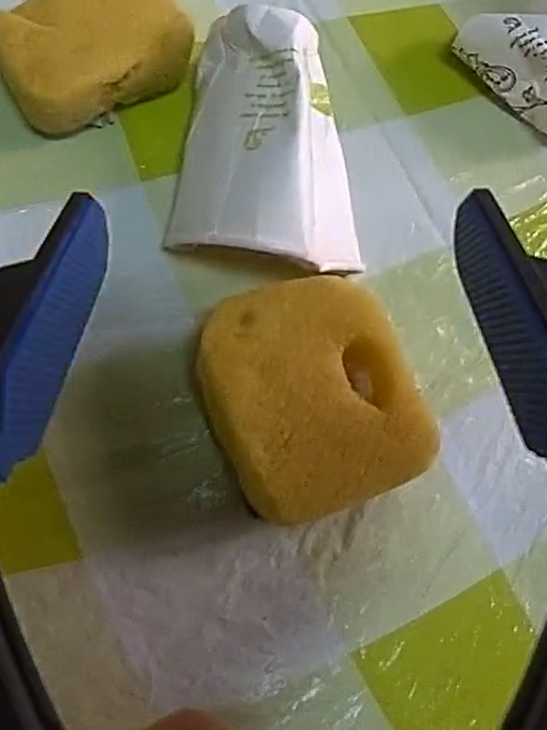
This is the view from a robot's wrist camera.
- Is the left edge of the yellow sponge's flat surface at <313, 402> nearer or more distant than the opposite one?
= Nearer
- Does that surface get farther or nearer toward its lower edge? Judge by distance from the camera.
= Nearer
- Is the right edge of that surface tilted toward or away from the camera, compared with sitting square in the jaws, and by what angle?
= Away by 10 degrees
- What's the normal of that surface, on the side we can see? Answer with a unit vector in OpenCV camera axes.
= (0.17, -0.25, -0.95)
